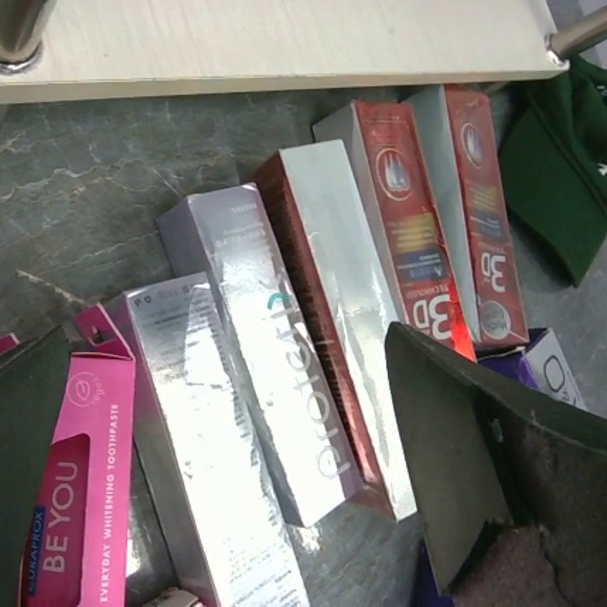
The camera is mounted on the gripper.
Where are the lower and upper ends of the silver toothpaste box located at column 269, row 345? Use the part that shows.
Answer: column 334, row 516 and column 210, row 188
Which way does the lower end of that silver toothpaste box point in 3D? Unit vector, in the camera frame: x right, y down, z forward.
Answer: (0.35, 0.93, 0.05)
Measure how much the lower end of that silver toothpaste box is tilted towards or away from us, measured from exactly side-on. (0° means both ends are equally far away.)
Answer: away by 6 degrees
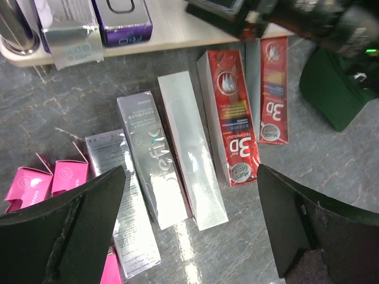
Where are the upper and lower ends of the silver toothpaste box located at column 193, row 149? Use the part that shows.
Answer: column 173, row 73 and column 213, row 227
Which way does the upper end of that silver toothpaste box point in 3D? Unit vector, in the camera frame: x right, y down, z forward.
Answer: (-0.25, -0.97, 0.02)
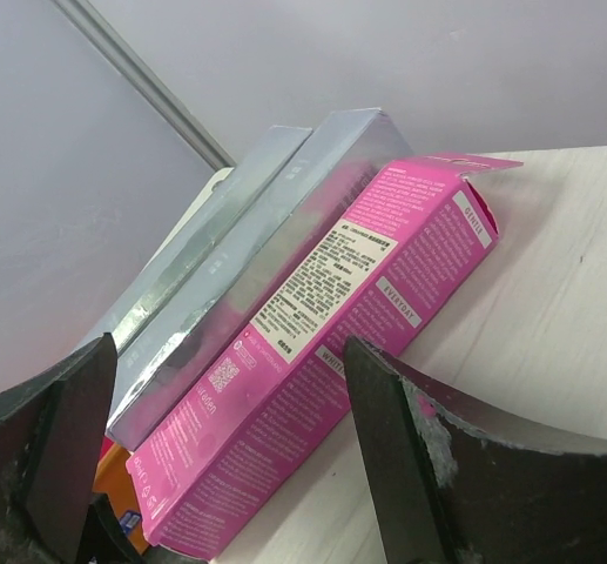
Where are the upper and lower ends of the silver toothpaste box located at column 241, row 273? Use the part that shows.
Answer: column 381, row 110 and column 104, row 432
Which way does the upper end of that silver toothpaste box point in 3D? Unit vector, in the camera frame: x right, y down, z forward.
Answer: (0.64, -0.76, 0.13)
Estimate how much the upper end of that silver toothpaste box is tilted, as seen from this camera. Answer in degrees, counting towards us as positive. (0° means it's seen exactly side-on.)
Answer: -4
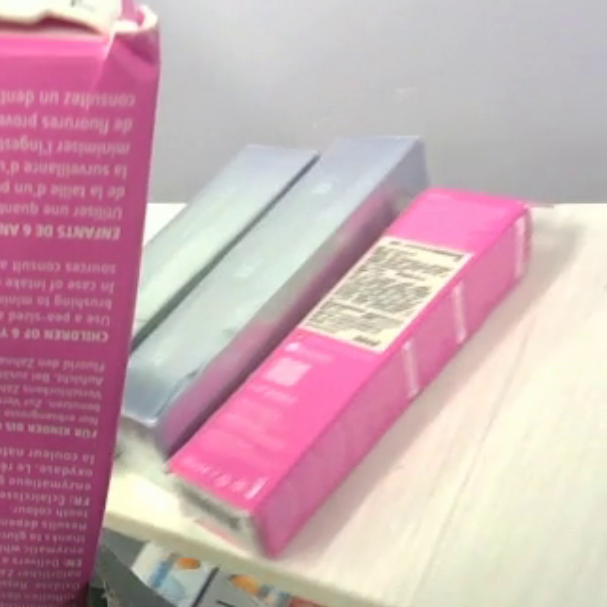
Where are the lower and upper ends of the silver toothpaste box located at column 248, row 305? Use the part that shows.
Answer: column 113, row 451 and column 407, row 131
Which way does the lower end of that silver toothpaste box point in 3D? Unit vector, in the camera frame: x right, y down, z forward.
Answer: (-0.52, 0.63, -0.58)
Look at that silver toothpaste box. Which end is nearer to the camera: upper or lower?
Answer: lower
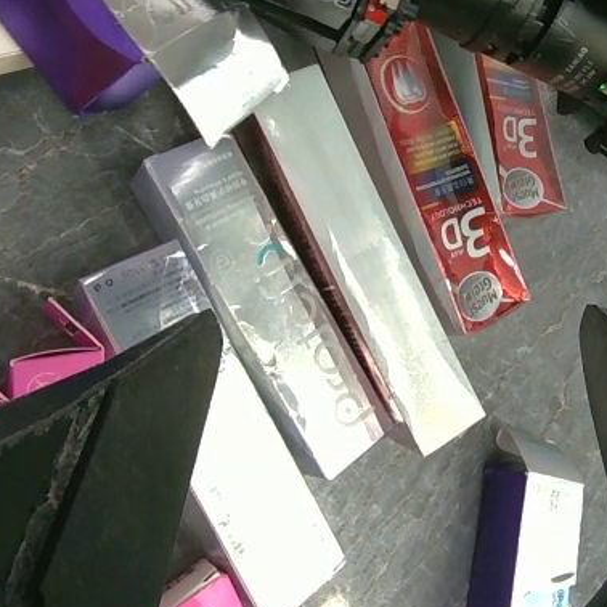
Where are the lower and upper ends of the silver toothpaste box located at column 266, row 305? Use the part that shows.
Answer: column 353, row 464 and column 179, row 144
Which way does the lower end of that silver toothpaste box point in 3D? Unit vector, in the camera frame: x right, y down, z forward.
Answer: (0.47, 0.88, 0.08)
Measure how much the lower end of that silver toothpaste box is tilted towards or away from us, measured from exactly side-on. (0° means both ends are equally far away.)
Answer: away by 4 degrees
